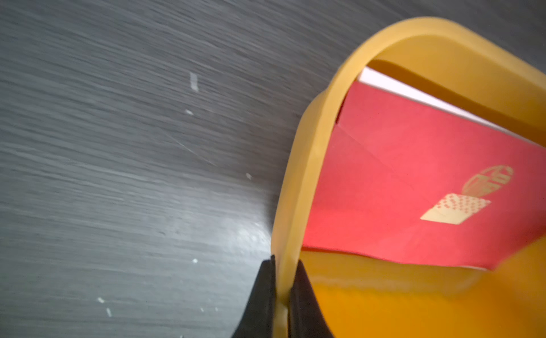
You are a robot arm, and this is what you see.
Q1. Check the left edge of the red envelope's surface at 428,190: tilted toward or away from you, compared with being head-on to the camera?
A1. Toward.

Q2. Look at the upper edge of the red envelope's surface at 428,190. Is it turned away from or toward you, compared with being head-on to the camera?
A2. Toward.

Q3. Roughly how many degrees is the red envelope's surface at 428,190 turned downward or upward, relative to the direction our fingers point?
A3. 5° down.

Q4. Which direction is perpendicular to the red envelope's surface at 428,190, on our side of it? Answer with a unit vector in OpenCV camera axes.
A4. x=0.08, y=0.54, z=-0.84

